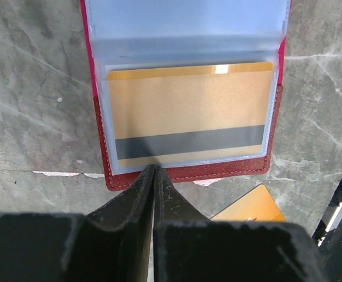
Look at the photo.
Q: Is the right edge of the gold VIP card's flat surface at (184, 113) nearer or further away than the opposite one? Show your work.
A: Normal (right, down, forward): x=0.18, y=0.43, z=-0.89
Result: Further away
